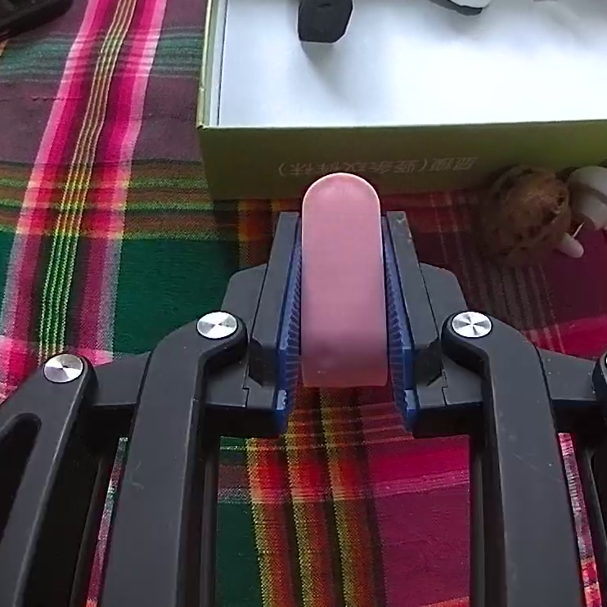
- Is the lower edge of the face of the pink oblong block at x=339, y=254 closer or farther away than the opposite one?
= Closer
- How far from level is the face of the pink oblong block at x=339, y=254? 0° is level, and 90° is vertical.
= 11°
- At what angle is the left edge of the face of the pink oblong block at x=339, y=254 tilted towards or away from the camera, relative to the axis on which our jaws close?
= Away from the camera by 4°
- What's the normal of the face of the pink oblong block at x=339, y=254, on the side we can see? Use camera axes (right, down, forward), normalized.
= [-0.12, -0.20, -0.97]
